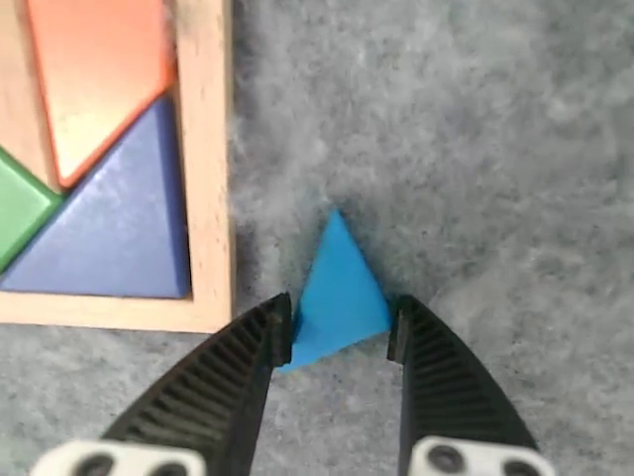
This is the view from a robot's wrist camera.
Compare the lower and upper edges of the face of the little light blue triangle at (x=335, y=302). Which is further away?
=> the lower edge
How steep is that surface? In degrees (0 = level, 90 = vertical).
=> 5 deg
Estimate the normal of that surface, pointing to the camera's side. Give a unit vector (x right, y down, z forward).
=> [-0.01, 0.35, -0.94]
